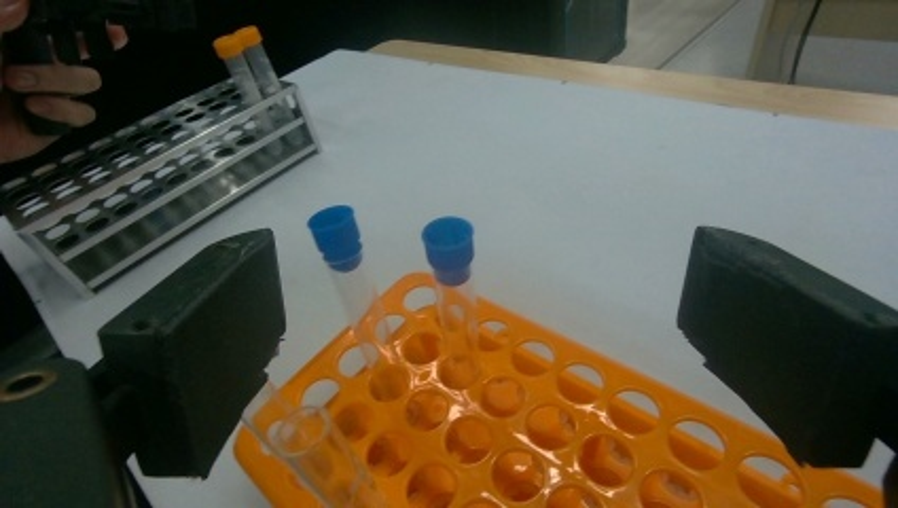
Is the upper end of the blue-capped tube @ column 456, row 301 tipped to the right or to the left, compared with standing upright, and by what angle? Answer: 5° right.
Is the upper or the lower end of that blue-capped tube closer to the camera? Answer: Upper.
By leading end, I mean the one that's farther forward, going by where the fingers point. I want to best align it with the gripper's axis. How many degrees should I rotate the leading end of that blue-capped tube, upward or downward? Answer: Turn it 63° up.
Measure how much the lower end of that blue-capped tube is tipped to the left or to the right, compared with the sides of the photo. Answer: 6° right.
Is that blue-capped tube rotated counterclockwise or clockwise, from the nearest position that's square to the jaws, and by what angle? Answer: 5° CCW.
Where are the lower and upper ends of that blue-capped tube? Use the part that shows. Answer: column 464, row 388 and column 447, row 216
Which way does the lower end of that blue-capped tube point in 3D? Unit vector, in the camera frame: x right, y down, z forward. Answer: [0.07, 0.70, 0.71]
